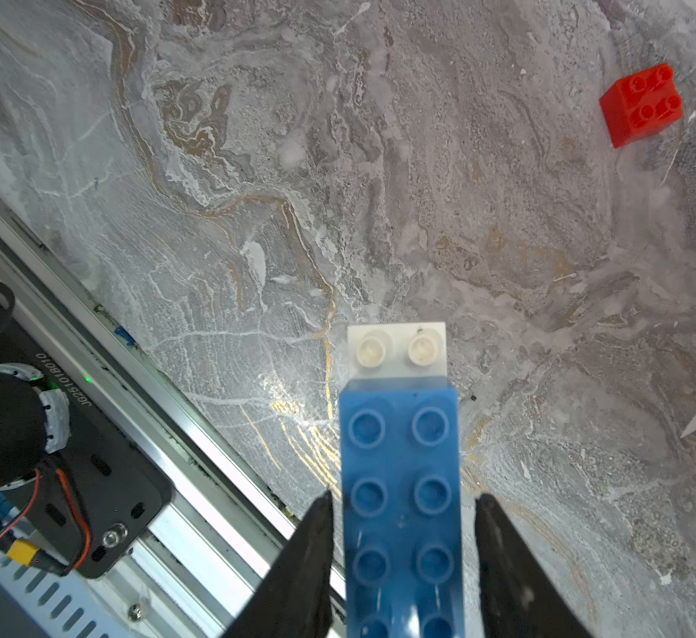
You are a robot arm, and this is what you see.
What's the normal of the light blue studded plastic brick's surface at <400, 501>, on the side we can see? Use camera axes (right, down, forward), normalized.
[-0.15, -0.06, -0.99]
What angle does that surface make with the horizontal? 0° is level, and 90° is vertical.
4 degrees
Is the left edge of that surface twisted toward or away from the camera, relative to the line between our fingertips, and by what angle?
toward by 1 degree
